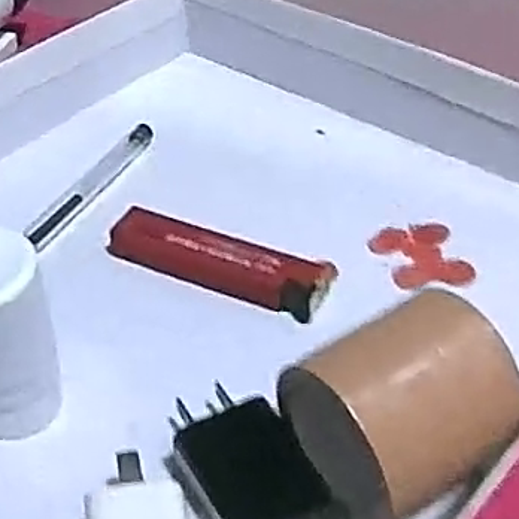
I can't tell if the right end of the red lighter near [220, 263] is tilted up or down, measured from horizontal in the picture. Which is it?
Down
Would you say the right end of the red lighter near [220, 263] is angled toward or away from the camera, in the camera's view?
Toward the camera
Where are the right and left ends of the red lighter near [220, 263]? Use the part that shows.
[329, 299] and [112, 226]
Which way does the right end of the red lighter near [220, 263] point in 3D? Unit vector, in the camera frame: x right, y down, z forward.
(0.90, 0.29, -0.33)
